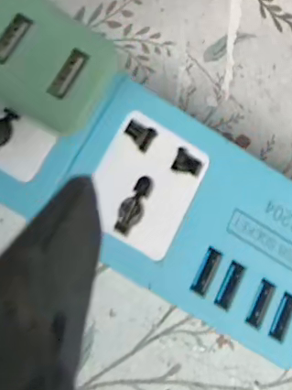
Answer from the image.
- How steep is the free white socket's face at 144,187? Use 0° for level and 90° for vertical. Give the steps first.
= Normal (right, down, forward): (0.14, 0.07, -0.99)
Up: (0.14, 0.07, -0.99)
Result: 0°
